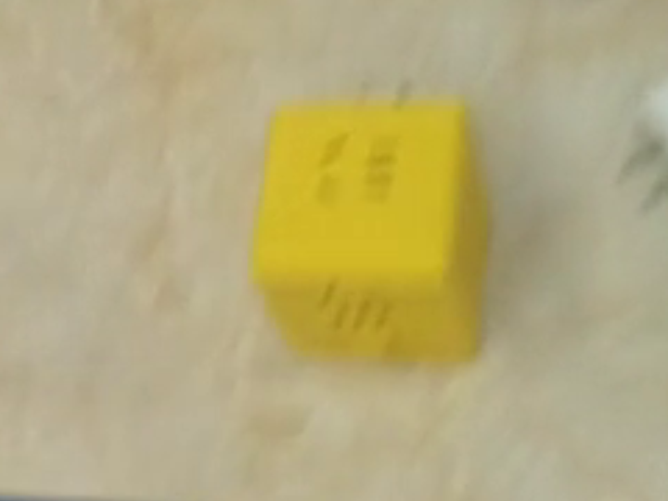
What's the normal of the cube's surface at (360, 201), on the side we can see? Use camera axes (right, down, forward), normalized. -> [-0.20, -0.49, -0.85]
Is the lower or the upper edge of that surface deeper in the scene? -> Upper.
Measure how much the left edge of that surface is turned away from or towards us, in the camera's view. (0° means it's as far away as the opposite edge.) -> 12° away.
